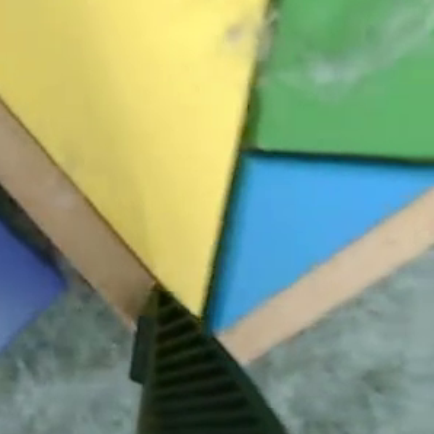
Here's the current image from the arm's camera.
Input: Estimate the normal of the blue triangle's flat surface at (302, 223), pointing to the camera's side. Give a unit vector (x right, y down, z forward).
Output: x=0.32, y=0.33, z=-0.89
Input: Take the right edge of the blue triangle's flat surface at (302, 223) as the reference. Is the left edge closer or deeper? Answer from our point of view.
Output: closer
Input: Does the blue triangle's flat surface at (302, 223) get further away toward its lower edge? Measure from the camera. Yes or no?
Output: yes
